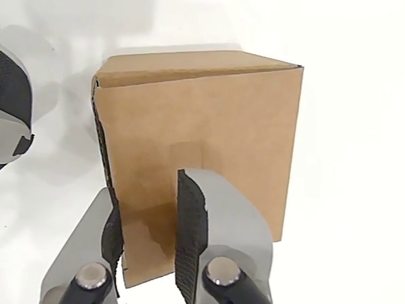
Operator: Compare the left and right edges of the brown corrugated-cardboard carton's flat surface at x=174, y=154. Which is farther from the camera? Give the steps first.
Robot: Normal (right, down, forward): x=0.31, y=0.33, z=-0.89
Result: Right.
